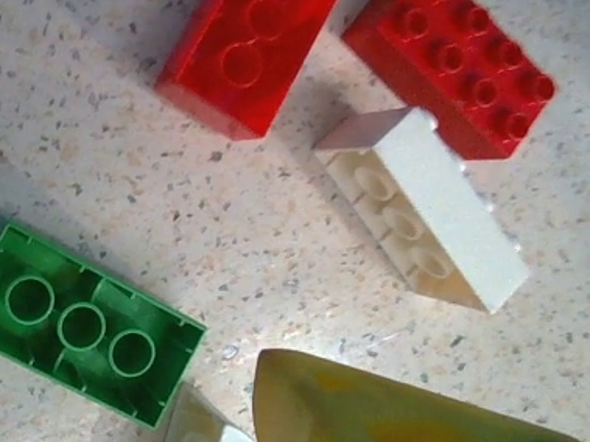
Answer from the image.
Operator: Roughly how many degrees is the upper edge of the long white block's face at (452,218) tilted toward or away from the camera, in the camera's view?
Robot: 6 deg toward
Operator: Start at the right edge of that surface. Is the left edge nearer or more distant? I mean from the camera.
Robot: nearer
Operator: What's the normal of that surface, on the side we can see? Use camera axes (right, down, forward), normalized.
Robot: [0.48, 0.10, -0.87]
